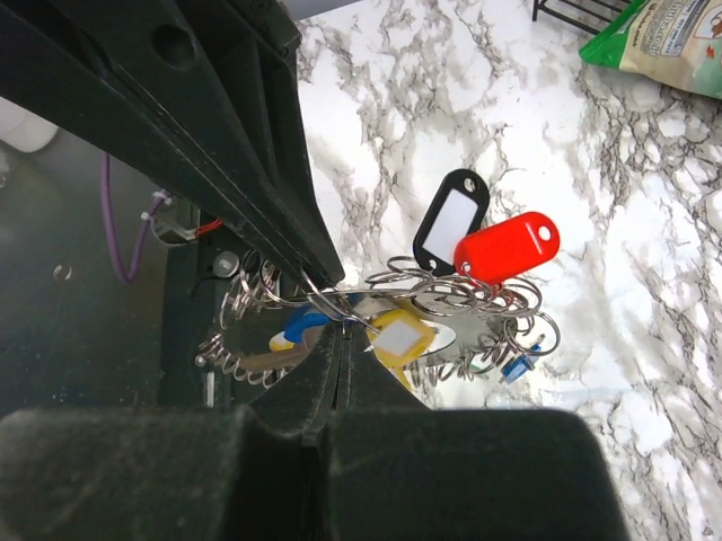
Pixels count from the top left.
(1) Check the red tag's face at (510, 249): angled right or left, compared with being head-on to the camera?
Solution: right
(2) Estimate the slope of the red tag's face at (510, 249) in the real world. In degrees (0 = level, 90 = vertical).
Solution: 27°
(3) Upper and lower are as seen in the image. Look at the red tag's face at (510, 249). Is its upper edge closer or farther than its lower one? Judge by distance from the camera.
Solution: farther
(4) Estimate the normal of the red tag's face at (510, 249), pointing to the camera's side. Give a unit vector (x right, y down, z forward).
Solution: [0.19, -0.24, -0.95]
